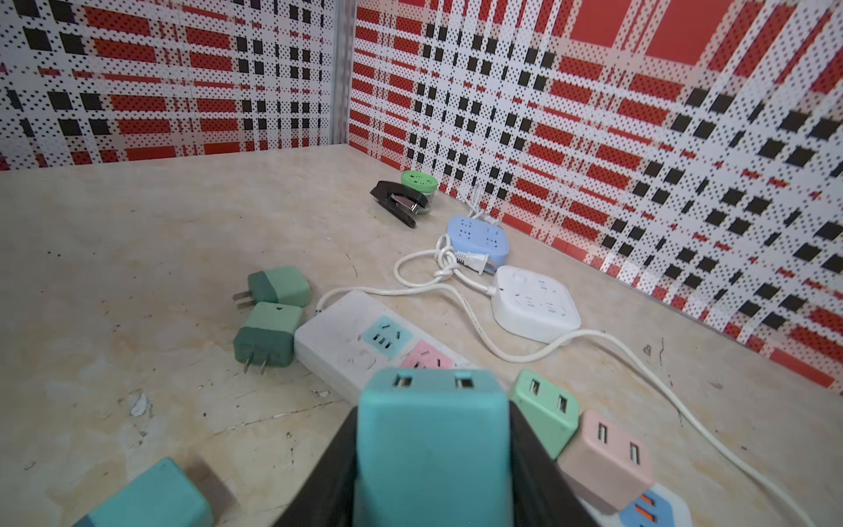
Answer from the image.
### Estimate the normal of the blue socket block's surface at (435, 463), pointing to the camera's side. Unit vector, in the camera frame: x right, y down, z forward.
[-0.03, -0.14, -0.99]

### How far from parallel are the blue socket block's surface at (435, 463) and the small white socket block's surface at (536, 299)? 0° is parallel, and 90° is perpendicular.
50°

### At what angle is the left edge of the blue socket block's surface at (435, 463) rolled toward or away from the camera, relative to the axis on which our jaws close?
Away by 1°

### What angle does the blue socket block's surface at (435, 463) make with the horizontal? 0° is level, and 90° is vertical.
50°

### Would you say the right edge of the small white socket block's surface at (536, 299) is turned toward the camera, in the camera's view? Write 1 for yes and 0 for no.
0

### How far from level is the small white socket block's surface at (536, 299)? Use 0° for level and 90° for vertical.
0°

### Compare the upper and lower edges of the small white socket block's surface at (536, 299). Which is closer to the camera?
Lower

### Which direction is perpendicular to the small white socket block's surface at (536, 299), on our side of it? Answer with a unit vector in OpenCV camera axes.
[0.21, -0.81, -0.55]

